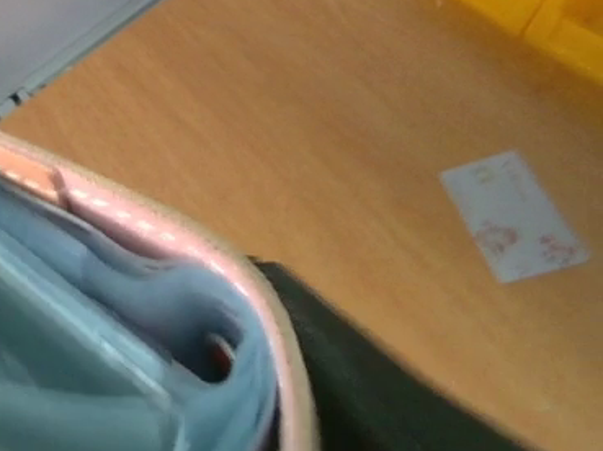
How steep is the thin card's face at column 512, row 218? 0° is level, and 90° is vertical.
0°
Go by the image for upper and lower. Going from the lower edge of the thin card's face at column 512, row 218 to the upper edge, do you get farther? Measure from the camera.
yep
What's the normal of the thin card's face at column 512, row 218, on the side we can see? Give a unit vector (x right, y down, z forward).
[-0.13, -0.38, -0.92]
